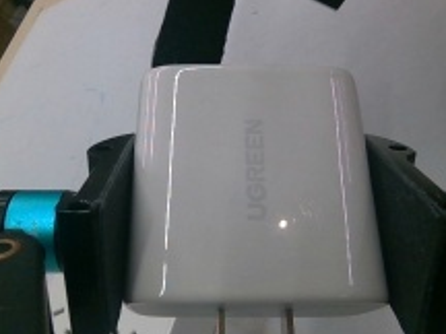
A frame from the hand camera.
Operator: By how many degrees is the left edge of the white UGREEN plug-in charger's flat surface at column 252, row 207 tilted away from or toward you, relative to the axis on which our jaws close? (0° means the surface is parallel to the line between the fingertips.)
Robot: 0 degrees.
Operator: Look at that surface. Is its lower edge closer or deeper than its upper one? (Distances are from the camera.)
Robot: Closer.
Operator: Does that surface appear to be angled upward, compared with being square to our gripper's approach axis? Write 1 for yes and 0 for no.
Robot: 1
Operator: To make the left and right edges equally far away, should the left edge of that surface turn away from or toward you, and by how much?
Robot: Turn it 6 degrees away from me.
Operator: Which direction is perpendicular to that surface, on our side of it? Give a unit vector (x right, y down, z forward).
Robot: (0.04, -0.29, -0.95)
